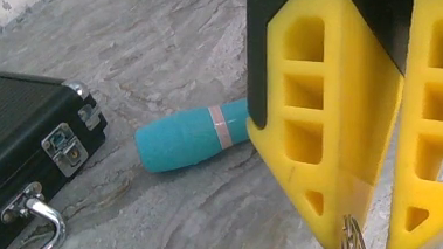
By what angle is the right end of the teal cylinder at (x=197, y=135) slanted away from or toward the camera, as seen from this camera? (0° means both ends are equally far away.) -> 0°
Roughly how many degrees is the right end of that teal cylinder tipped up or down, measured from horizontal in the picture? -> Up by 19°
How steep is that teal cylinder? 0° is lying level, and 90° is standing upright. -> 3°
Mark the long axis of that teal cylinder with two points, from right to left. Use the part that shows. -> (x=252, y=116) and (x=139, y=156)
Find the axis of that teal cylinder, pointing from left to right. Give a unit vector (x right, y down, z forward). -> x=0.94, y=-0.34, z=0.06
